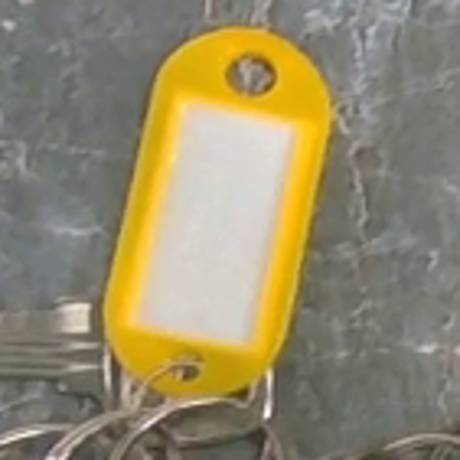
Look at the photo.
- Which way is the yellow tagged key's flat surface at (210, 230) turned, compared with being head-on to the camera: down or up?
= up
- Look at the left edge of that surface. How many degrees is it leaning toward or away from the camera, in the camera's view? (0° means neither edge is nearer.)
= away by 5°
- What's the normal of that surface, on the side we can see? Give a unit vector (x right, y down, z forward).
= (-0.07, -0.23, -0.97)
